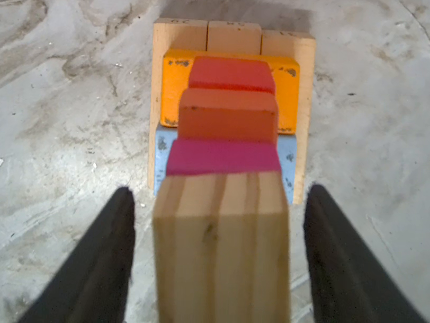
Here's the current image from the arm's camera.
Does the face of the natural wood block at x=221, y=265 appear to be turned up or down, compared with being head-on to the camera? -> down
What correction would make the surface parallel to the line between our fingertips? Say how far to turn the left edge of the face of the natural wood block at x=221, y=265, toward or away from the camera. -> turn it toward the camera by 3°
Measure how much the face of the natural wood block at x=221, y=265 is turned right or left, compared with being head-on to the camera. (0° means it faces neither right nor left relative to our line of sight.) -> left by 3°
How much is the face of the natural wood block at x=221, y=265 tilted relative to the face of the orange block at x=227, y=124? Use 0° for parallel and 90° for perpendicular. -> 13°
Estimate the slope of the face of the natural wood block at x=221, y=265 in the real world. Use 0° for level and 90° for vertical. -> 3°
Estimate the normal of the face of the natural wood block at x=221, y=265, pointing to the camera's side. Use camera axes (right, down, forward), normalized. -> [-0.06, 0.44, -0.90]
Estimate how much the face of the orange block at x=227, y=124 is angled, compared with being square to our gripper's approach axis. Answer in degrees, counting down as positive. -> -37
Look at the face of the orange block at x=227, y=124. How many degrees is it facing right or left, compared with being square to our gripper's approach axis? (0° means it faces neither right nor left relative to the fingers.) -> left by 2°
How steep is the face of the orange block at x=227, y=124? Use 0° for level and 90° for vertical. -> 16°
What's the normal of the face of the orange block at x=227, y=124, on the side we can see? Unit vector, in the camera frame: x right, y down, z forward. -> [-0.03, 0.22, -0.97]
